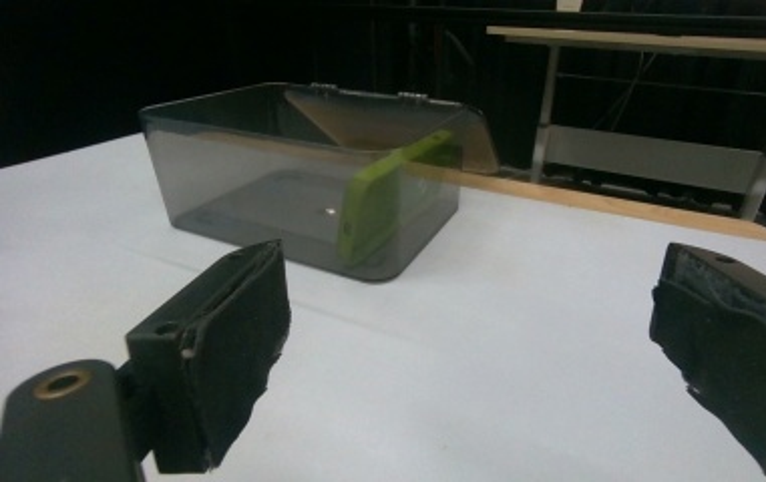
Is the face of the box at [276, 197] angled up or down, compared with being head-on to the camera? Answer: Down
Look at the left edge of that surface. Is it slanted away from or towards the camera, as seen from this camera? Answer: Away from the camera
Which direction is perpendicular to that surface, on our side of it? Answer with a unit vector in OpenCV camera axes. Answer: (-0.47, 0.43, -0.77)
